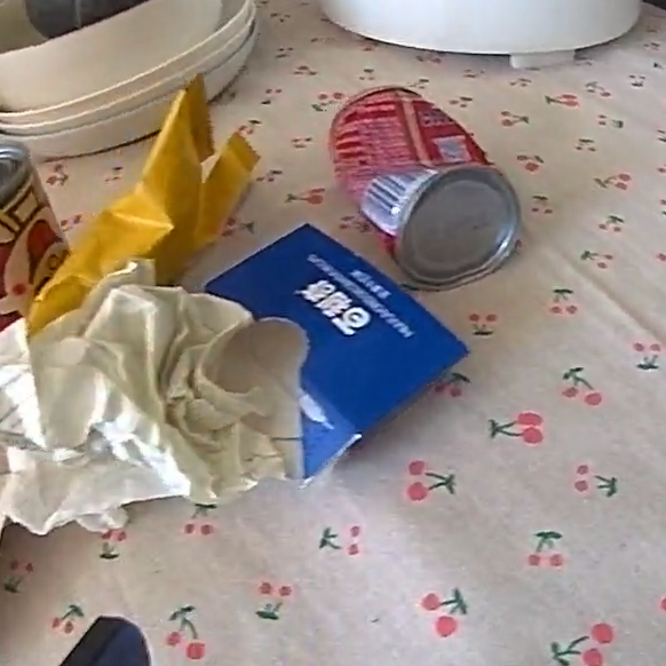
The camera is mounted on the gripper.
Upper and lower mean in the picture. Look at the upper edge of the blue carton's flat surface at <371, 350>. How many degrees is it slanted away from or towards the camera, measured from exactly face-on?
Away from the camera by 38 degrees
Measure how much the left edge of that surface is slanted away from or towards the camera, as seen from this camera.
Away from the camera by 6 degrees
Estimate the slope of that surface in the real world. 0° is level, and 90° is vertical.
3 degrees
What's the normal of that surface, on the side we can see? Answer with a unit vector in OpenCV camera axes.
x=-0.12, y=-0.63, z=-0.77
